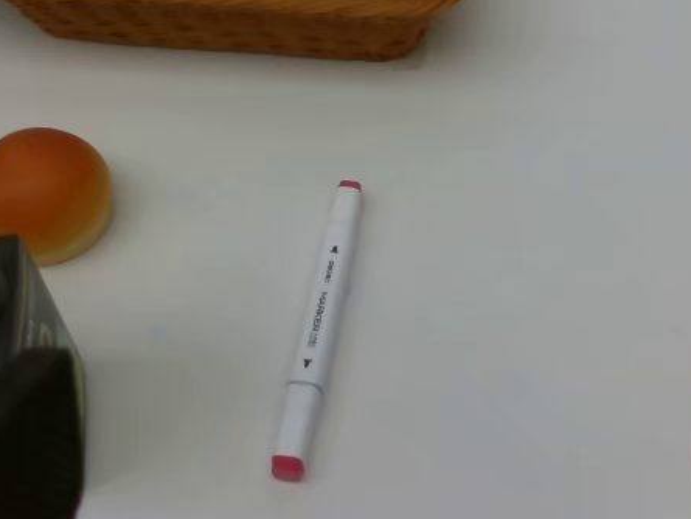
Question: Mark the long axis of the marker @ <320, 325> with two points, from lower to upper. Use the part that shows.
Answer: <287, 481> and <351, 180>

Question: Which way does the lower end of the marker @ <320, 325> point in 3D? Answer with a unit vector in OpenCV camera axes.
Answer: [-0.16, 0.78, -0.60]

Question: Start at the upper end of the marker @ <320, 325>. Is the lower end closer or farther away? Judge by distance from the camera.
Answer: Closer.

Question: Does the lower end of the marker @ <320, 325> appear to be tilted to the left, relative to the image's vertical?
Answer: Yes.

